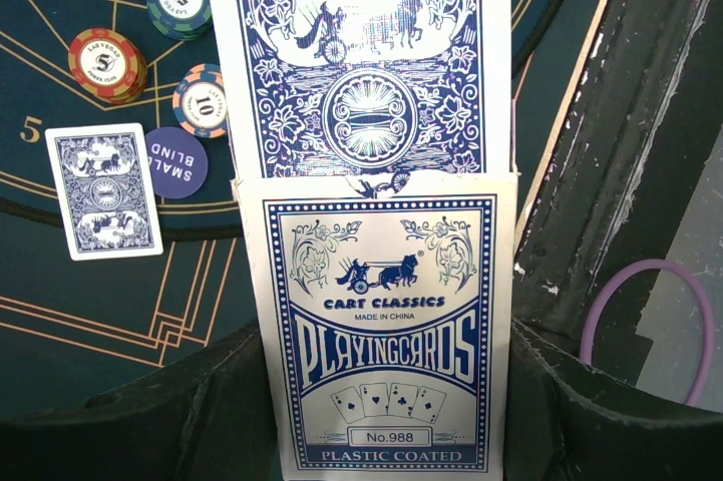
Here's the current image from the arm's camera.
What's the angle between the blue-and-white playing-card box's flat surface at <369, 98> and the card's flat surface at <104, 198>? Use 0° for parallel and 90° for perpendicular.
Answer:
3 deg
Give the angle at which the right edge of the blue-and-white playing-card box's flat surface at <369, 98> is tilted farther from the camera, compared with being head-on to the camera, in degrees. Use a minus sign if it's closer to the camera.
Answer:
-6
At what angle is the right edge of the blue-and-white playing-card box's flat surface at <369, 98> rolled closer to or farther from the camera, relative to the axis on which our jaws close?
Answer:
1 deg closer
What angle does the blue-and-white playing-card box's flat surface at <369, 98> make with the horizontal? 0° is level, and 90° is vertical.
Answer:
4 deg
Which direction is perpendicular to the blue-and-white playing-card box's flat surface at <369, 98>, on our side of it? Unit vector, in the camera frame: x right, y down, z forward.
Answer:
[-0.12, 0.19, -0.97]
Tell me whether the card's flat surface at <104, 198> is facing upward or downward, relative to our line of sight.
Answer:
down
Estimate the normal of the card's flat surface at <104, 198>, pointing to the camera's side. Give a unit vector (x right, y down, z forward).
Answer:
[-0.07, 0.22, -0.97]
